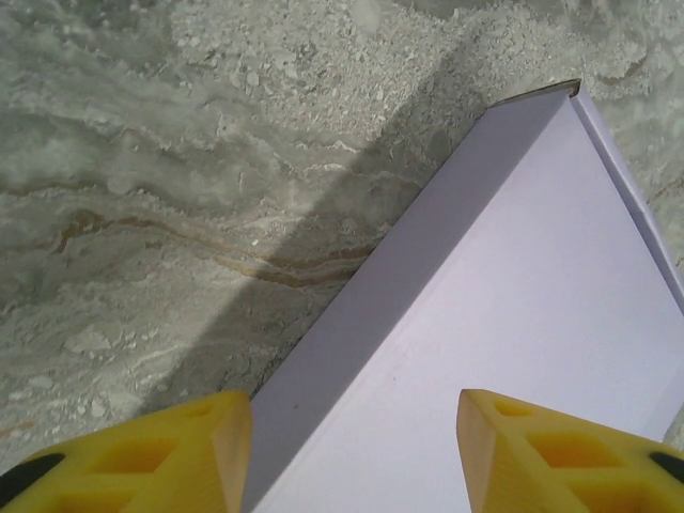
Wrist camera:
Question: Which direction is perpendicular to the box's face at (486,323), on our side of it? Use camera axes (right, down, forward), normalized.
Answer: (0.45, 0.14, -0.88)

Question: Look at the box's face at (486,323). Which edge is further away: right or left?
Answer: The right edge

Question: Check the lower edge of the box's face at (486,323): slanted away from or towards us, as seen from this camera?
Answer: Away from us

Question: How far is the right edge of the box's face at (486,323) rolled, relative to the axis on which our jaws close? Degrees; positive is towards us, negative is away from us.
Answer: -28

